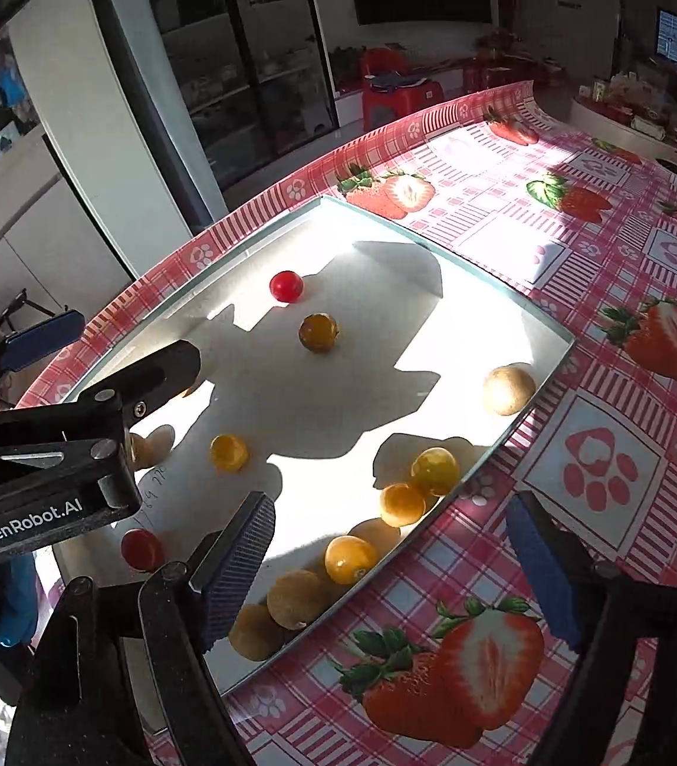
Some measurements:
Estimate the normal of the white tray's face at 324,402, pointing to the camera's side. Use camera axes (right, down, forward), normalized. (-0.20, -0.50, -0.84)
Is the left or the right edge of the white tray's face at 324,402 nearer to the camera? Right
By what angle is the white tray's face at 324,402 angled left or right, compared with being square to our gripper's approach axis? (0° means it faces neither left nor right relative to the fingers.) Left by 6°
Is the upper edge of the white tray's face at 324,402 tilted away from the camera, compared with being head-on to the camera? Yes
